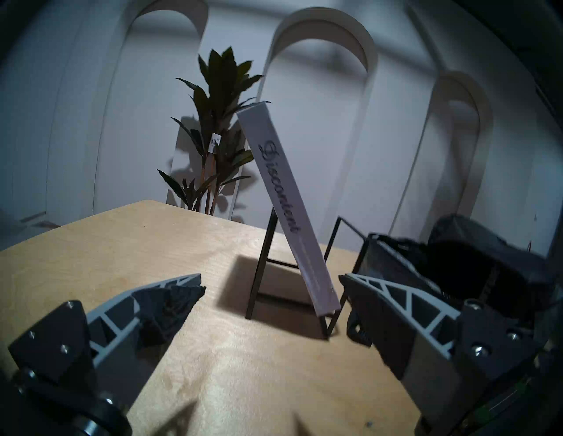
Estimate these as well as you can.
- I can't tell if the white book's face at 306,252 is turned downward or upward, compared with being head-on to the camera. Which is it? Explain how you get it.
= Normal (right, down, forward): (0.01, 0.20, -0.98)
Result: down
